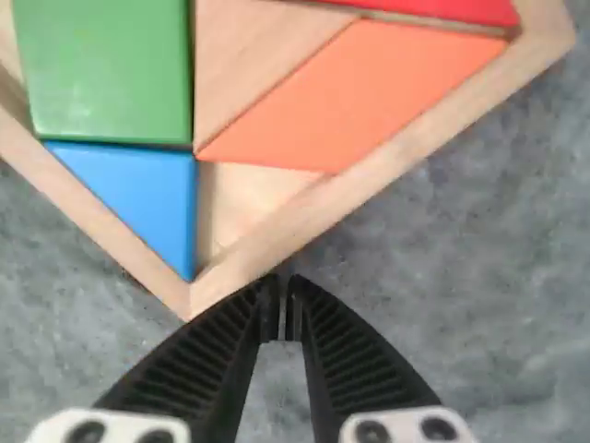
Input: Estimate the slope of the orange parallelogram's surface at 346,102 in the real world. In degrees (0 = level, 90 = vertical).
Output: 5°
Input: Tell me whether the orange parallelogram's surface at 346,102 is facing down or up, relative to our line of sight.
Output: down
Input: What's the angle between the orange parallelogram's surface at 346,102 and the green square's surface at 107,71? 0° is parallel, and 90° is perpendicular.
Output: 5°
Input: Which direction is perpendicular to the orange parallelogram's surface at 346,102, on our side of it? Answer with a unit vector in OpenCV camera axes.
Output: (0.05, 0.40, -0.91)
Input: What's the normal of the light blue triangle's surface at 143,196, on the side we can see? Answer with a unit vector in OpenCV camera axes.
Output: (0.01, 0.37, -0.93)
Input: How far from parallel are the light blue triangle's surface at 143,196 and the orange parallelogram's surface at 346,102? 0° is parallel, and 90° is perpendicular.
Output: 3°
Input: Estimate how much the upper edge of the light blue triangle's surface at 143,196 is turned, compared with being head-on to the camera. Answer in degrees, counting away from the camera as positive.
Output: -19
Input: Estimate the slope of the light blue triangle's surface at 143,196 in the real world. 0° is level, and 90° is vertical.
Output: 3°
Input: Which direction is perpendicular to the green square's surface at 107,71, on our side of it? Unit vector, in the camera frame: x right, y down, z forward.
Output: (0.02, 0.33, -0.95)
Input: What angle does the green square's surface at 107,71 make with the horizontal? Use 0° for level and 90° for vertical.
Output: 1°
